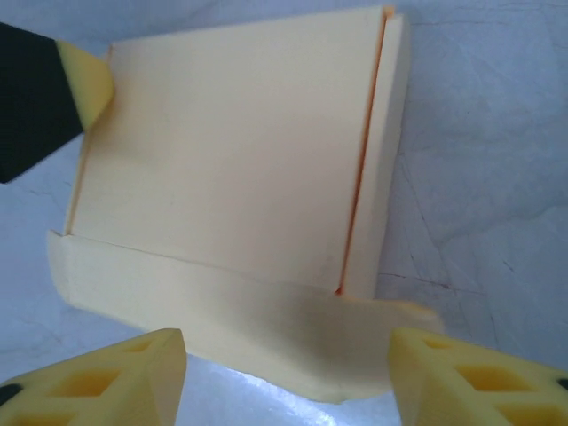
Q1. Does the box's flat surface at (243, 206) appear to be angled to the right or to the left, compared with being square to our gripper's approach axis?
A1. To the left

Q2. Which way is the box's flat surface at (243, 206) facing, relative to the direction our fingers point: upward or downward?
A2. Upward

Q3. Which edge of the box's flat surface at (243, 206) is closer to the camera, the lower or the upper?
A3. The lower edge

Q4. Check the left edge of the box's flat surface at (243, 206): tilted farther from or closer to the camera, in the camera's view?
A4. Farther from the camera

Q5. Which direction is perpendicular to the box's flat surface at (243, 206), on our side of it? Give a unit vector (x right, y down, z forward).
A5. x=-0.42, y=-0.13, z=-0.90

